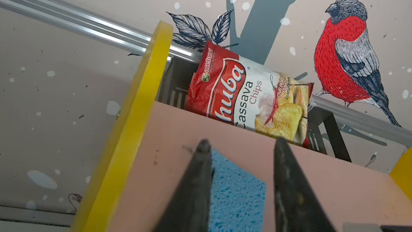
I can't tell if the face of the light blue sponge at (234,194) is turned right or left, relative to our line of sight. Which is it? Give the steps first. Normal (right, down, forward): x=0.40, y=-0.74, z=-0.54
Result: Right
